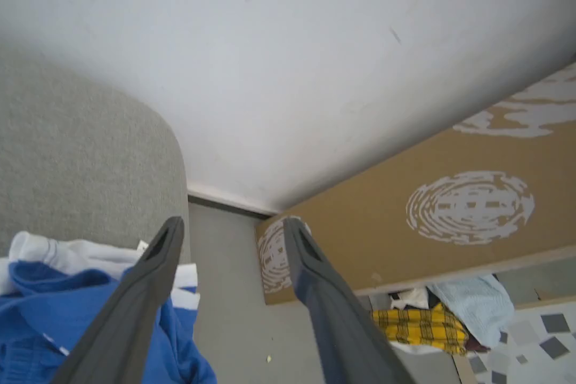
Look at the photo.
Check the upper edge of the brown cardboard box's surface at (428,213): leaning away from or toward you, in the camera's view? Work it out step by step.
Normal (right, down, forward): x=-0.62, y=-0.22, z=-0.75
Result: away
